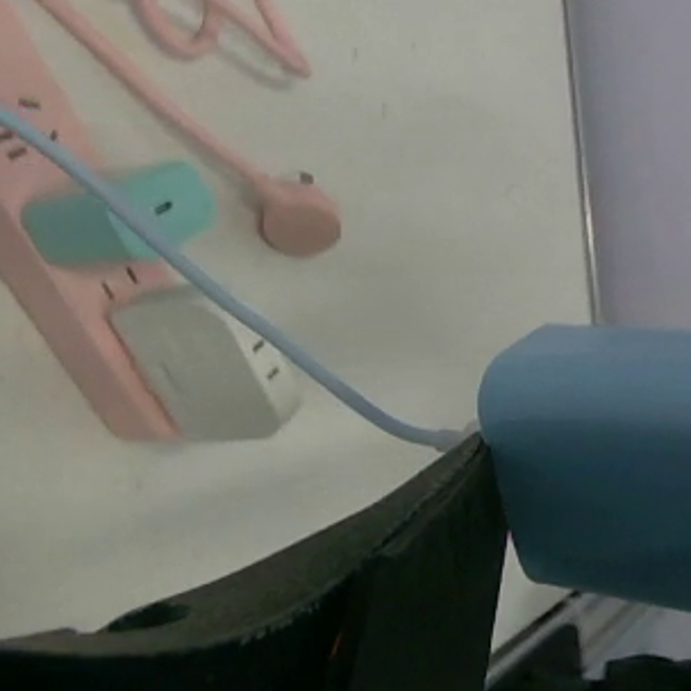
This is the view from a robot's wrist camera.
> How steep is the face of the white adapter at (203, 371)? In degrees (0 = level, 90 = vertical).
89°.
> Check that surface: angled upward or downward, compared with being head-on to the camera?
Down.
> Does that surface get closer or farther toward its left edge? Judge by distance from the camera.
Farther.
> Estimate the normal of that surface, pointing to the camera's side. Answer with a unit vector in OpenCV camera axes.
x=-0.51, y=0.51, z=-0.69
